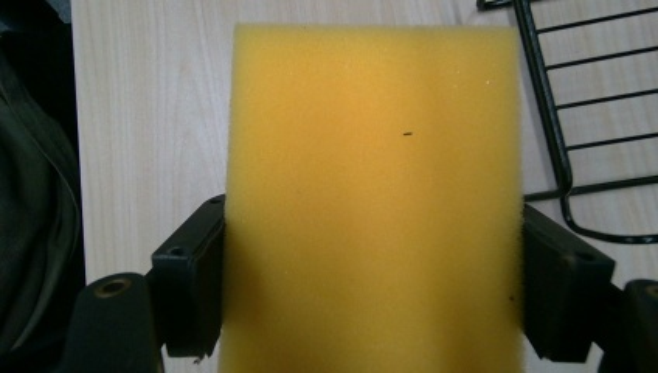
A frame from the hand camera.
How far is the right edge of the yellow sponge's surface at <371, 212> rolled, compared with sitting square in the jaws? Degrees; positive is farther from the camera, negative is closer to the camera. -2
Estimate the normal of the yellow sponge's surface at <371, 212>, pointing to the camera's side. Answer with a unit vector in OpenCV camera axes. x=-0.02, y=-0.01, z=-1.00
